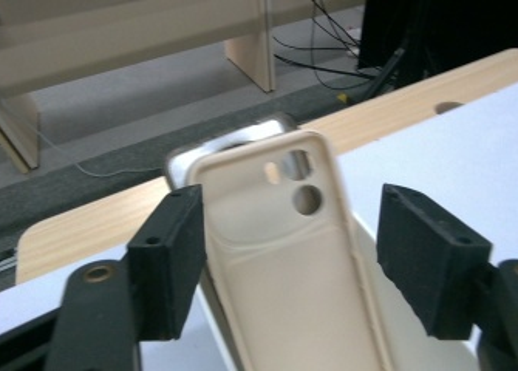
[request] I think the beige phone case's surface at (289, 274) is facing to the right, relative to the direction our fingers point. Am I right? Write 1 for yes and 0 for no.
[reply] 1
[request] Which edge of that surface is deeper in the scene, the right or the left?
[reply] The right edge
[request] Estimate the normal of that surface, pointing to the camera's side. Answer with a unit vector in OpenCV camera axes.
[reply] x=0.14, y=0.00, z=-0.99
